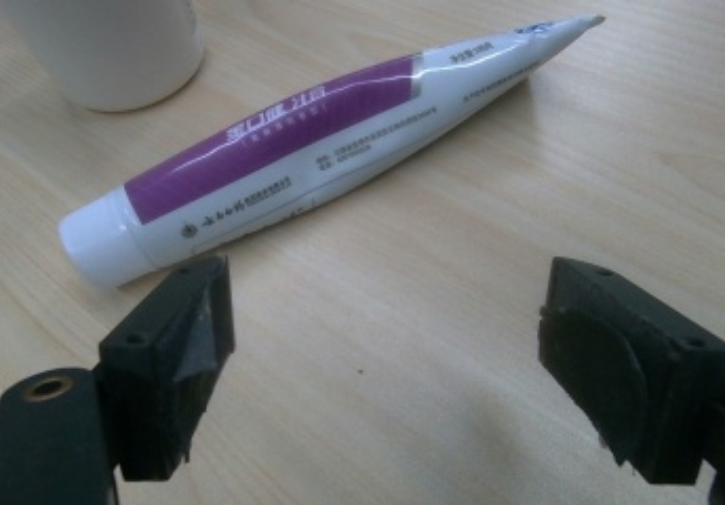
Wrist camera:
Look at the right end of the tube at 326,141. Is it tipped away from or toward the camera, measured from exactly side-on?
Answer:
Away.
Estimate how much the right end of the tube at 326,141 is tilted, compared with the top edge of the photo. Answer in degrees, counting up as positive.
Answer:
25
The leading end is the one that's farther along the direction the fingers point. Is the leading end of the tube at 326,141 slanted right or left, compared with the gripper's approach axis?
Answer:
Right.
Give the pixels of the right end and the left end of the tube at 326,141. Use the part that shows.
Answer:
601,15 and 72,259
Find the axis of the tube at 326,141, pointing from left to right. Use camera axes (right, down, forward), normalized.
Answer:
(0.87, -0.45, 0.20)
